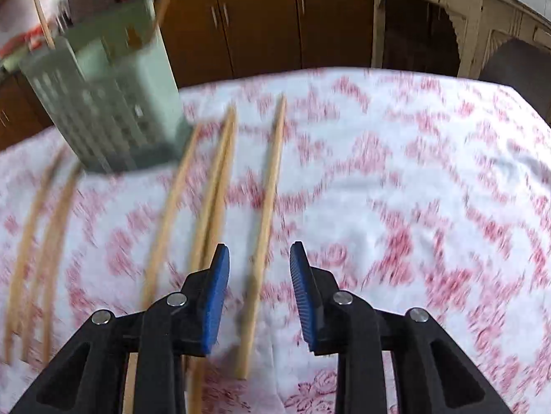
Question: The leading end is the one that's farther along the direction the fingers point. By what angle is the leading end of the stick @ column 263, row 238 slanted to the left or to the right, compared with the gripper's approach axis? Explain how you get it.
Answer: Ends: upper column 284, row 96; lower column 240, row 378
Axis, lower to upper (right, down, forward): [0.11, -0.81, 0.57]
Fingers: [-0.06, -0.33, 0.94]
Result: right by 10 deg

